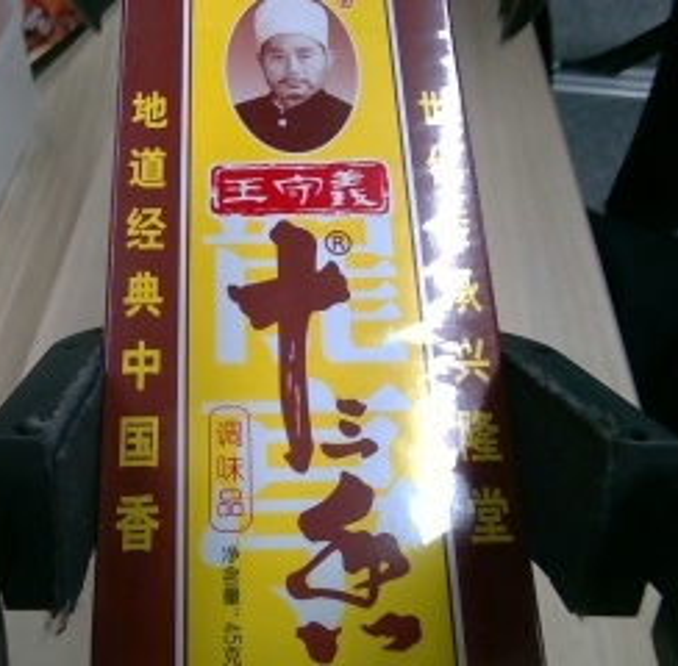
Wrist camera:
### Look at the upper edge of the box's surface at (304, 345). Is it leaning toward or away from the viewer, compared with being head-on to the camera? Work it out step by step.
Normal (right, down, forward): [0.15, -0.25, -0.96]
Result: Away from the viewer.

